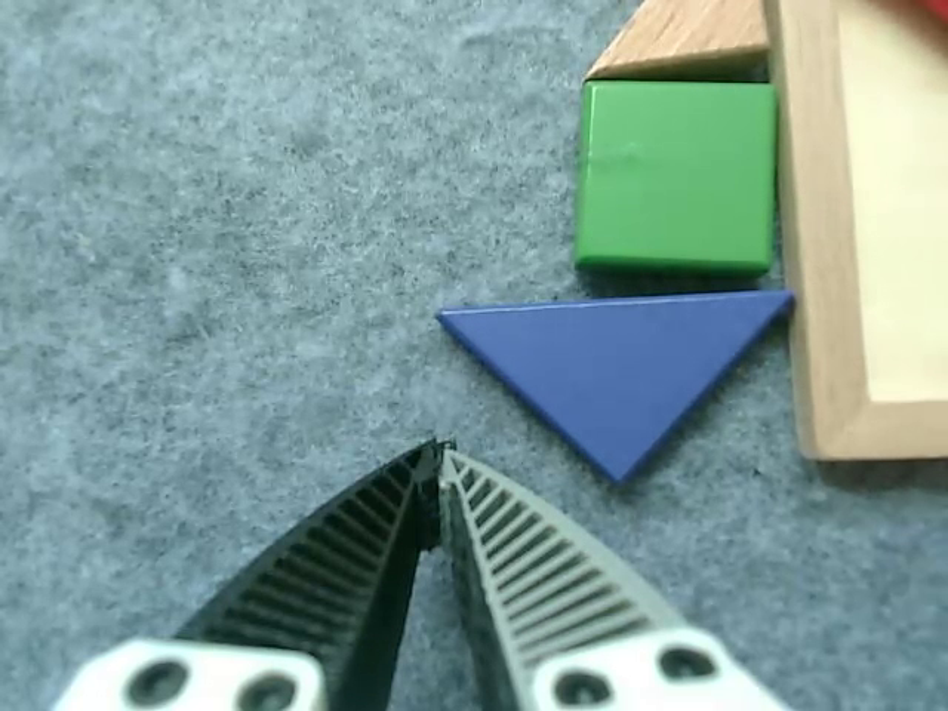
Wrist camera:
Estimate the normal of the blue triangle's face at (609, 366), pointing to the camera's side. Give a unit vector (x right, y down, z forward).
[-0.09, -0.05, -0.99]
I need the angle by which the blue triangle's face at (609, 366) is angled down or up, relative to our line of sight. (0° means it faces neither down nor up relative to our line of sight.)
2° up
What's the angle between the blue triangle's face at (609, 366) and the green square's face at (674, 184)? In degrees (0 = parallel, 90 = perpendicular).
1°
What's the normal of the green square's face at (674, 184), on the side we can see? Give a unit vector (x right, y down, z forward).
[-0.08, -0.05, -1.00]
